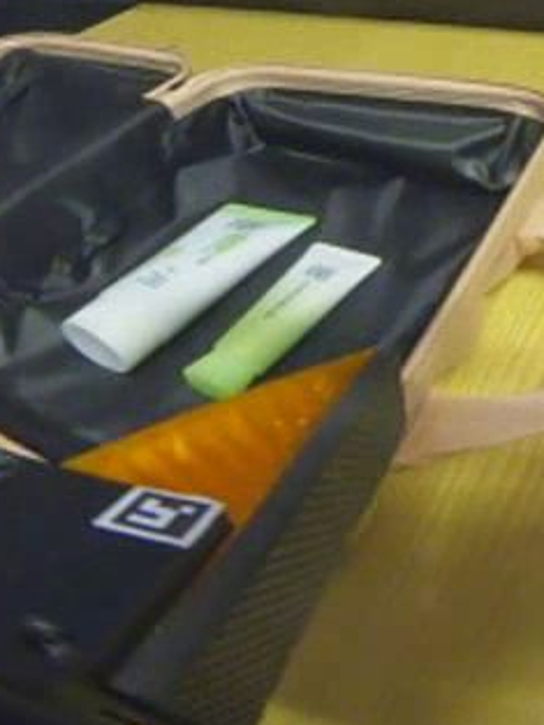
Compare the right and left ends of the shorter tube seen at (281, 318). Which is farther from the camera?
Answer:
The right end
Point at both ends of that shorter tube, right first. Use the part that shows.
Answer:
(362, 244) and (201, 391)
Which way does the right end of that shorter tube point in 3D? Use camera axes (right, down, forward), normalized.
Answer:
[0.59, -0.65, 0.49]
